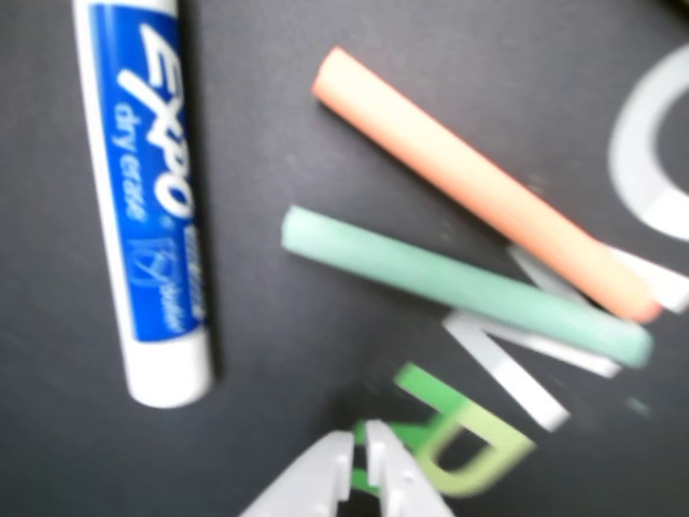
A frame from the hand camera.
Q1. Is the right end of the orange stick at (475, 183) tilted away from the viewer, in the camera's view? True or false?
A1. true

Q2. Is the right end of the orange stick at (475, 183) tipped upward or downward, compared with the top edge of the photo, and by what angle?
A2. 37° down

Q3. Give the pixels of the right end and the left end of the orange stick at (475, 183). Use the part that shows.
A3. (653, 317) and (319, 68)

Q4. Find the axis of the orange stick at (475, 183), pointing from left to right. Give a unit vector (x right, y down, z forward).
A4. (0.82, 0.56, 0.11)

